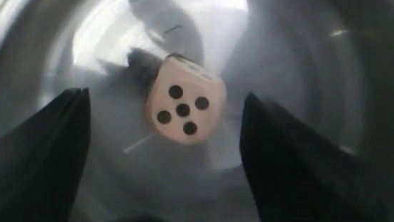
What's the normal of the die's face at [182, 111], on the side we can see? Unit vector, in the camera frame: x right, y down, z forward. [0.07, 0.29, -0.95]
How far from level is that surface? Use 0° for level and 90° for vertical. 2°
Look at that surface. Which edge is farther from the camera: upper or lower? Lower
